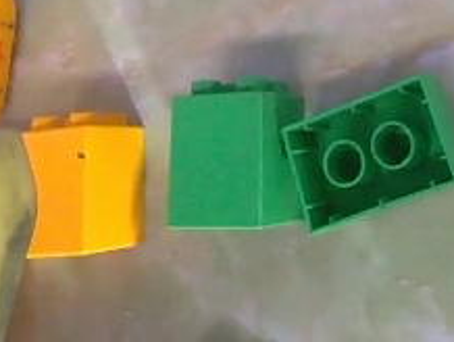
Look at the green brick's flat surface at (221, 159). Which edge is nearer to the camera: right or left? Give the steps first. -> Normal (right, down, forward): (-0.49, 0.01, -0.87)
Result: the right edge
